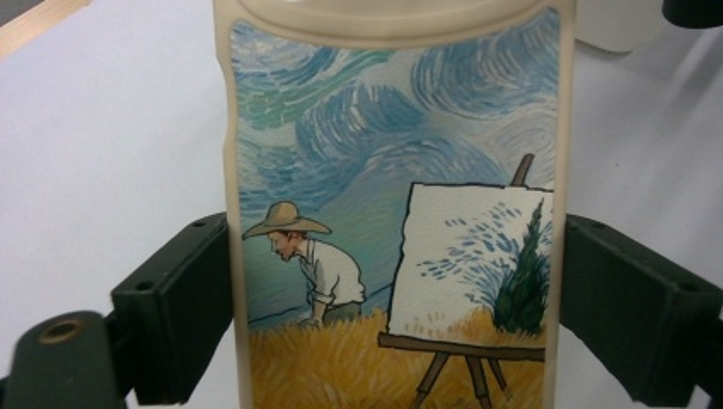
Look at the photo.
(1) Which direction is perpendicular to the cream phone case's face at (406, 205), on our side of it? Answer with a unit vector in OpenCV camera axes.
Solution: [-0.02, 0.13, -0.99]
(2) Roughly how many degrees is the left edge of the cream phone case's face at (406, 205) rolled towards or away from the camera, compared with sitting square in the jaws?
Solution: Away by 1 deg
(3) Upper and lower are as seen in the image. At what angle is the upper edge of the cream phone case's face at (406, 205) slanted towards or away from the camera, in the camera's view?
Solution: Towards by 7 deg
